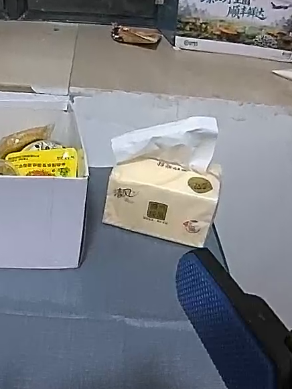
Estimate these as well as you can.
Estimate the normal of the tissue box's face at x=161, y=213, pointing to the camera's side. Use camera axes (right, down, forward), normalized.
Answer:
[-0.22, 0.49, -0.84]
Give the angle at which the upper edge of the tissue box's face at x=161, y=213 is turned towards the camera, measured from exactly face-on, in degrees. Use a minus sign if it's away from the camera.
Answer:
33
